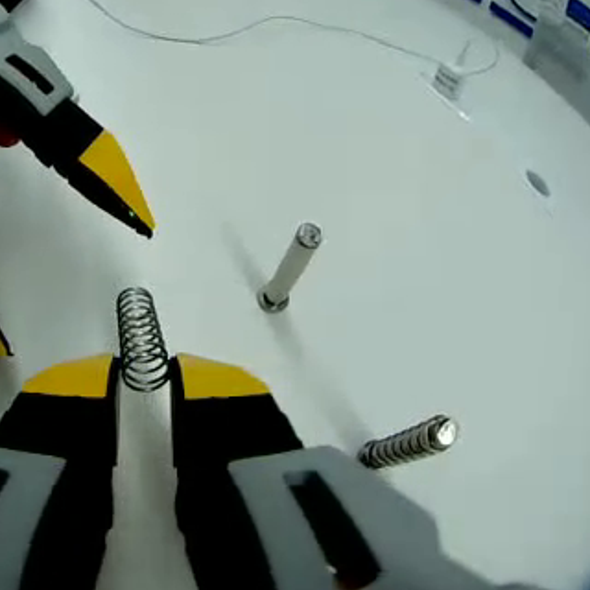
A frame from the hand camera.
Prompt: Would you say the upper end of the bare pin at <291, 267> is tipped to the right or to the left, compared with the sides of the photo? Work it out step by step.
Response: Ends: upper <315, 224>; lower <265, 310>
Result: right

